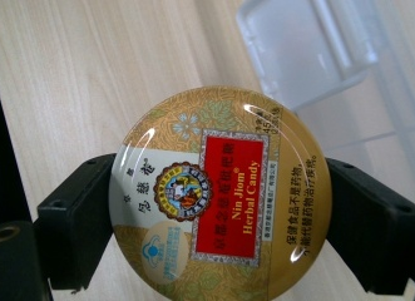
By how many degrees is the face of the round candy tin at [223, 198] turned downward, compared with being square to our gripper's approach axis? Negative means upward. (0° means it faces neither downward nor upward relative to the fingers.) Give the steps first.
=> Normal (right, down, forward): [0.02, -0.02, -1.00]
Fingers: [-0.07, -0.29, 0.95]
Result: -18
